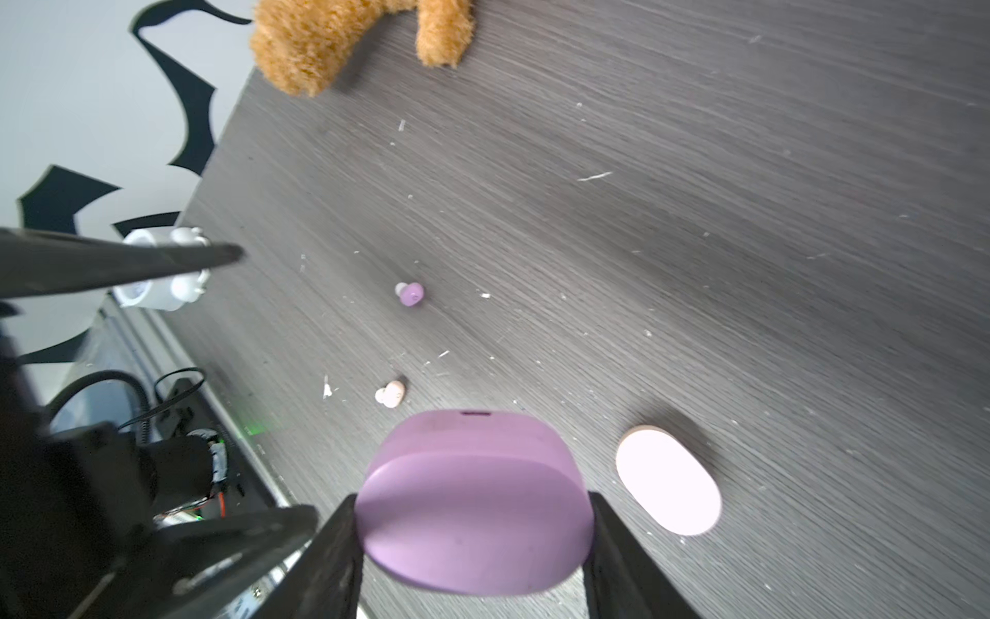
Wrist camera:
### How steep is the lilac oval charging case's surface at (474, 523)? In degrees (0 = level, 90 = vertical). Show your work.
Normal (right, down, forward): (0.01, 0.17, -0.99)
Up: (-0.31, -0.11, -0.94)
Result: 25°

